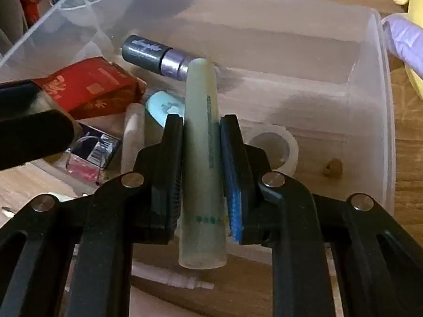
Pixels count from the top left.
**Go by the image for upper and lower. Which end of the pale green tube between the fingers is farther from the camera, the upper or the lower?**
the upper end

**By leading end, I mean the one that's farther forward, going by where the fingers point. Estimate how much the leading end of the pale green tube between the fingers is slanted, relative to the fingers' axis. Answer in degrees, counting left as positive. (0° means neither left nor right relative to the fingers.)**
-1

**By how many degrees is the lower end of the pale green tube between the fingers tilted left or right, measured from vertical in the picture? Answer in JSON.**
{"direction": "none", "degrees": 0}

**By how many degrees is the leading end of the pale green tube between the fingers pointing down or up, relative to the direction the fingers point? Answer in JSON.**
{"direction": "up", "degrees": 27}

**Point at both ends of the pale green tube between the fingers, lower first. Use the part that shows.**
<201, 268> and <201, 58>

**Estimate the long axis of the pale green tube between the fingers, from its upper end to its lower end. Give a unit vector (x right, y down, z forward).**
[0.02, 0.89, -0.46]

